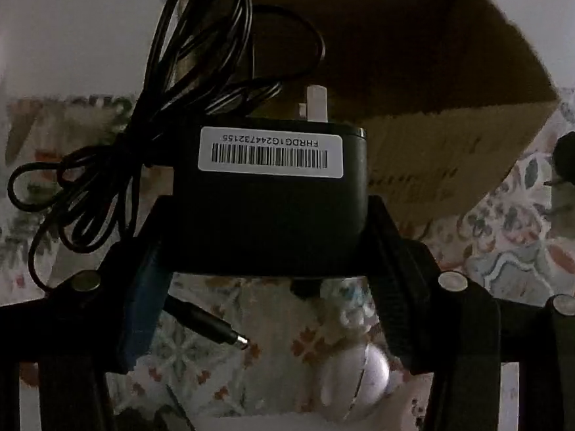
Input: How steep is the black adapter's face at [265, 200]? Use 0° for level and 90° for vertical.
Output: 28 degrees
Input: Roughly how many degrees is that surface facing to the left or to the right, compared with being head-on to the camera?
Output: 5 degrees right
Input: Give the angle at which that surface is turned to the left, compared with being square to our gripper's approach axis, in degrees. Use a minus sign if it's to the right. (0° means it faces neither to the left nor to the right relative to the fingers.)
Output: -5
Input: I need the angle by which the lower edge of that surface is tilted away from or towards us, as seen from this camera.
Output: 1 degree away
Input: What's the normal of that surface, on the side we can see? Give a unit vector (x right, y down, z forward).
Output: x=0.14, y=0.06, z=-0.99
